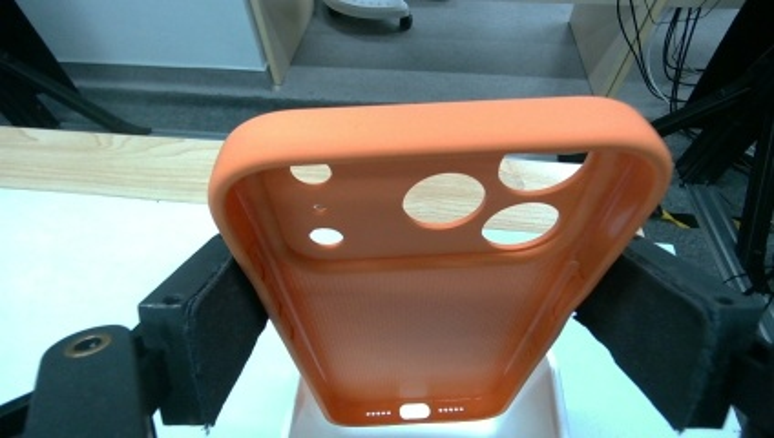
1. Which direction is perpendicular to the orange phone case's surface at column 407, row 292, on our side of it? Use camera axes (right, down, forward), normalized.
x=0.02, y=0.71, z=-0.71
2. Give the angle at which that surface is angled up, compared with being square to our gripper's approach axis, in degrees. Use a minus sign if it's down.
-27
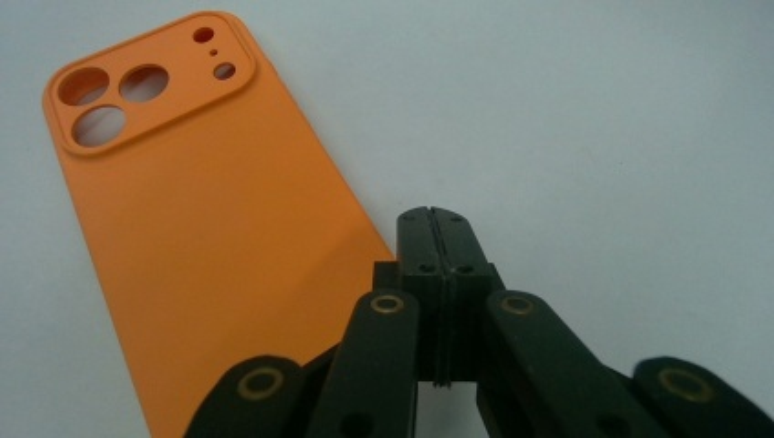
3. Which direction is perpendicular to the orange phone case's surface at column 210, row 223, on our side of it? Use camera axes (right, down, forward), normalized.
x=-0.01, y=-0.34, z=-0.94
